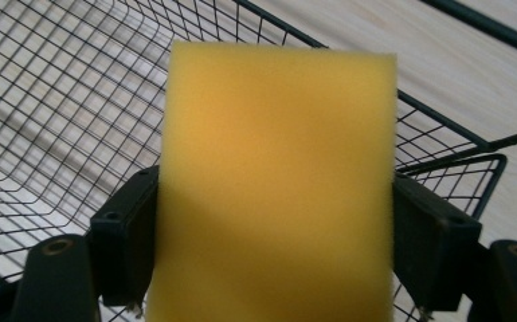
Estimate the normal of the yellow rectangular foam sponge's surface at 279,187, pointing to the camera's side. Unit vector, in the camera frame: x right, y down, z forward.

x=0.07, y=-0.06, z=-1.00

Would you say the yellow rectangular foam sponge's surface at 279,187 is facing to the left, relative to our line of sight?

no

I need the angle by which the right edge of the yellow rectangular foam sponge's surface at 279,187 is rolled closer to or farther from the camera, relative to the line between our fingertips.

0°

